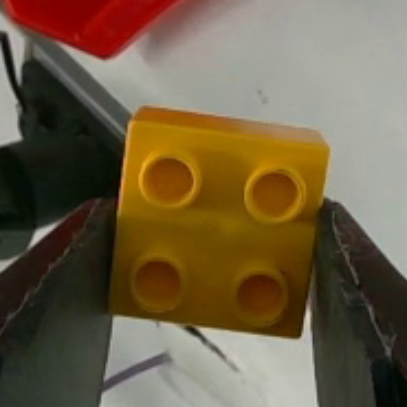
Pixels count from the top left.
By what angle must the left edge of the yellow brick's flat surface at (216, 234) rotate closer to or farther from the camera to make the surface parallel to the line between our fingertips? Turn it closer to the camera by 3 deg.
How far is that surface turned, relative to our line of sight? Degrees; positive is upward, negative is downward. -16
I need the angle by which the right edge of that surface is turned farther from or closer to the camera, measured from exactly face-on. Closer by 6 deg.
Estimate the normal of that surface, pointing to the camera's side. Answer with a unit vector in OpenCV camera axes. [-0.11, 0.24, -0.96]
